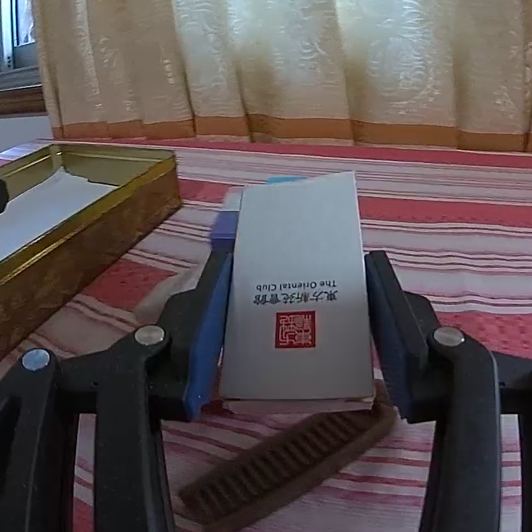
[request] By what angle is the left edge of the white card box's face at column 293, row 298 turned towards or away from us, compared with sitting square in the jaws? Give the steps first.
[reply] Normal (right, down, forward): x=-0.19, y=-0.49, z=-0.85
Line between the fingertips: x=1.00, y=0.01, z=-0.07
Result: Away by 8°
